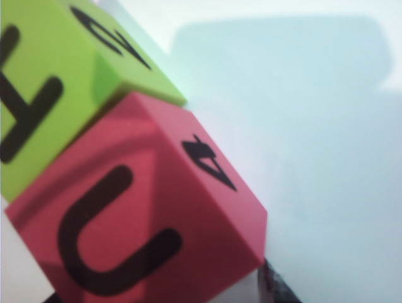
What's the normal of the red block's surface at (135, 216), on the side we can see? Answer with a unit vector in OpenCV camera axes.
(-0.17, 0.02, -0.99)
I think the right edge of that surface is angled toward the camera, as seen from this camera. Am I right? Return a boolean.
true
